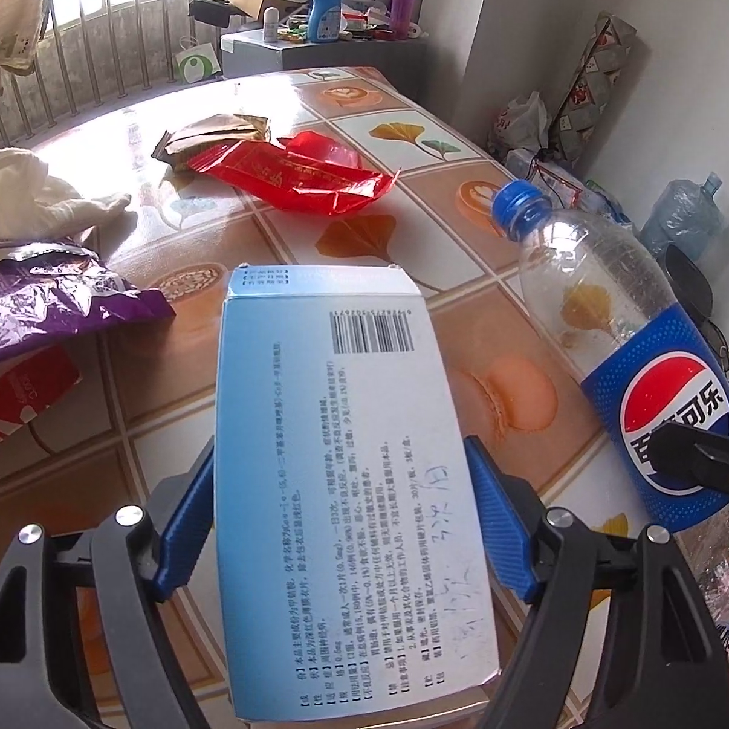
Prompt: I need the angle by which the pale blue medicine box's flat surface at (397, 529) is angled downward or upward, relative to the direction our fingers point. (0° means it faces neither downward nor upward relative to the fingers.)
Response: 44 degrees up

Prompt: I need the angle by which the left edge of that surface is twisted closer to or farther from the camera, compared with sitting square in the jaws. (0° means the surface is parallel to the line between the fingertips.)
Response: 0 degrees

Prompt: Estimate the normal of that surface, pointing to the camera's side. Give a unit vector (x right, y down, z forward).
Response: [0.07, -0.45, -0.89]

